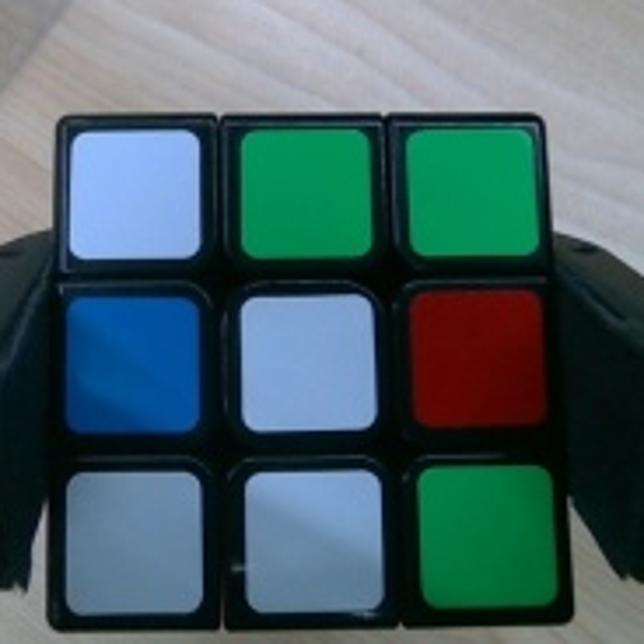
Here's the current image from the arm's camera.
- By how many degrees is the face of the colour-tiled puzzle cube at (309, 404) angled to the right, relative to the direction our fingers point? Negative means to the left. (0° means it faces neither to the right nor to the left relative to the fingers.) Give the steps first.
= Normal (right, down, forward): (0.11, -0.04, -0.99)
Fingers: (-0.12, -0.43, 0.90)
Result: -1
